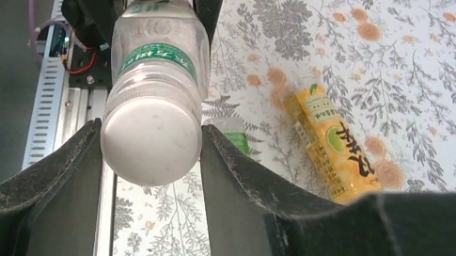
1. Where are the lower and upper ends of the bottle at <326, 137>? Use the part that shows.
<360, 197> and <295, 82>
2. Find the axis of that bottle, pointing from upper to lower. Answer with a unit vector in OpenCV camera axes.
[0.36, 0.87, -0.33]
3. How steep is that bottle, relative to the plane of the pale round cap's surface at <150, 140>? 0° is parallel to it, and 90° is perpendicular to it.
46°
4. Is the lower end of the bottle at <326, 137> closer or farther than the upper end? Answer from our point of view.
closer
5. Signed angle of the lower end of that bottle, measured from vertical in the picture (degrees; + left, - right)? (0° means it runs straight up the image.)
-29
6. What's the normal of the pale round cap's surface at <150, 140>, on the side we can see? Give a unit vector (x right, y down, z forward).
[0.18, 0.41, -0.90]
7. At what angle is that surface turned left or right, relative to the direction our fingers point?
1° right
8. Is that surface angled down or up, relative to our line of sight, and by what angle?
26° down
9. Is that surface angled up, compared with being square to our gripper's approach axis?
yes
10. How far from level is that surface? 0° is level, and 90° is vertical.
49°
